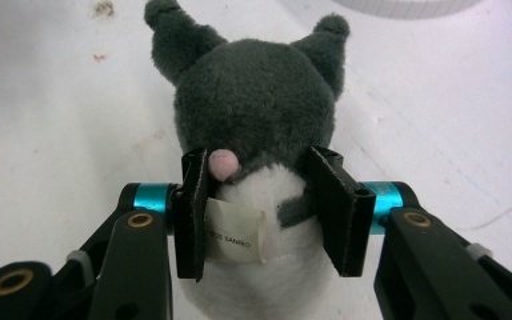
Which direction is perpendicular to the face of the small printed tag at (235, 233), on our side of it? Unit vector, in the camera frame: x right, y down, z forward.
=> x=-0.31, y=0.17, z=-0.94
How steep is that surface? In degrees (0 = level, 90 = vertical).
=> 37 degrees
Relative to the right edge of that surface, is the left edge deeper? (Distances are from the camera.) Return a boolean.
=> true
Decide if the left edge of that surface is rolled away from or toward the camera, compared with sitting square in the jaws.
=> away
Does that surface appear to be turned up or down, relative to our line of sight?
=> down
